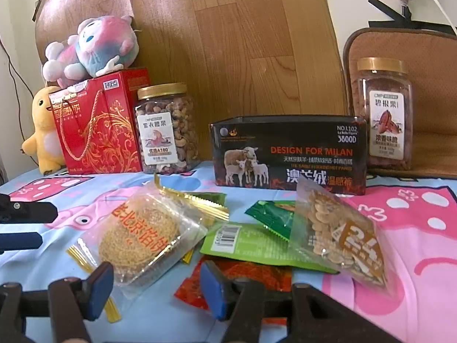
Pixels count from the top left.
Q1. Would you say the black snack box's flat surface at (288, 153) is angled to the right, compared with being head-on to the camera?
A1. no

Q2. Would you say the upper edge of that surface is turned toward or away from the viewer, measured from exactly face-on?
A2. toward

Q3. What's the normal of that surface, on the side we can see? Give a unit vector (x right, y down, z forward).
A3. (-0.37, 0.24, -0.90)

